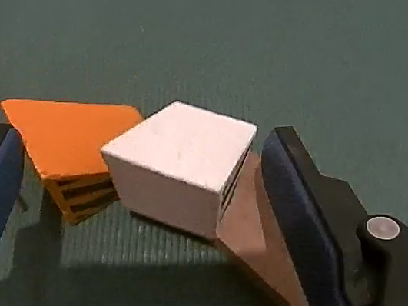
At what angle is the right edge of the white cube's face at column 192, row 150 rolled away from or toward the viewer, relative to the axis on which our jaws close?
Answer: 2 degrees away
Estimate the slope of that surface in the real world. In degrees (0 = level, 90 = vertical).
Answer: 23 degrees
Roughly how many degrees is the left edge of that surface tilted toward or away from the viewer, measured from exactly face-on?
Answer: 10 degrees toward
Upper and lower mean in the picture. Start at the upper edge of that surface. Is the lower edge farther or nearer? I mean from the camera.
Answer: nearer
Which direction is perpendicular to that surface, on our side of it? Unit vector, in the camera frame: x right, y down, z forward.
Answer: (0.13, -0.74, -0.67)
